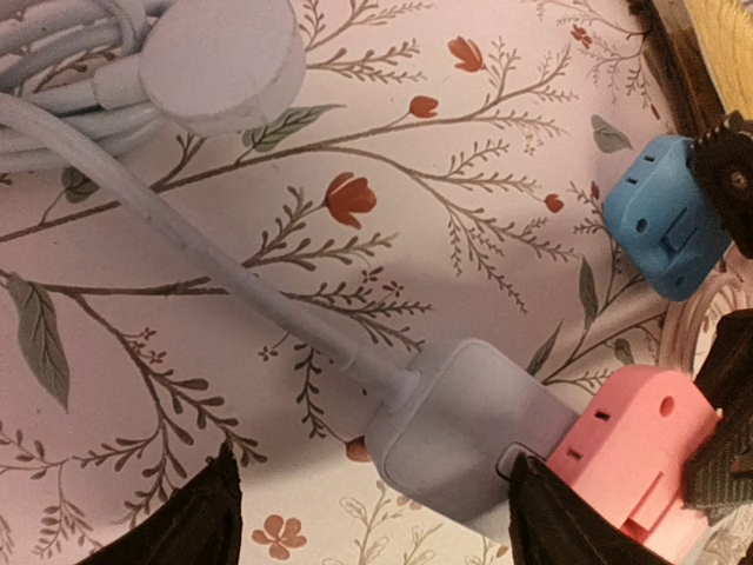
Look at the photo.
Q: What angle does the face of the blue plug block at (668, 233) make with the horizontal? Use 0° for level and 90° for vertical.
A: 36 degrees
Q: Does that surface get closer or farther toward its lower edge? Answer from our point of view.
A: farther
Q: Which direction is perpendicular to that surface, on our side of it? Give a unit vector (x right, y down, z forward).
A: (-0.06, 0.46, -0.89)
